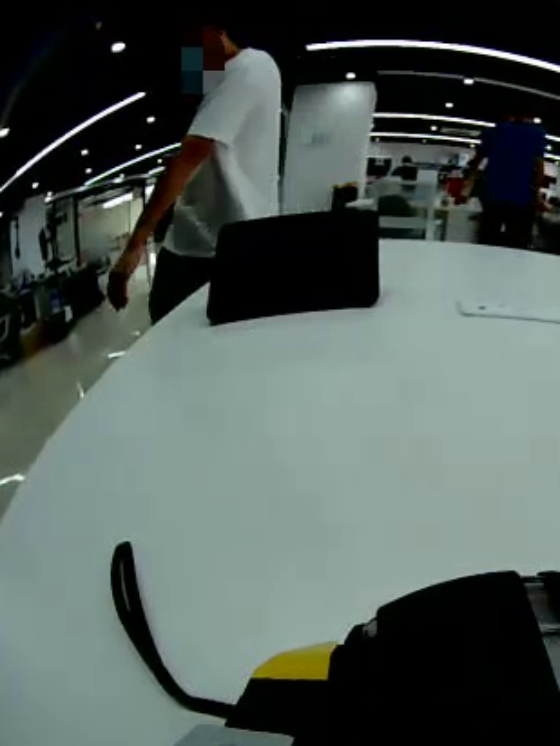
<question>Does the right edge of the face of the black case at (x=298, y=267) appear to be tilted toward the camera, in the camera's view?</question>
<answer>Yes</answer>
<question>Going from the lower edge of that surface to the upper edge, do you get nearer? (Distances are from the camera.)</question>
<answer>No</answer>
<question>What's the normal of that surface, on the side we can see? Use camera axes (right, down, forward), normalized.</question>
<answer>x=-0.21, y=-0.11, z=-0.97</answer>
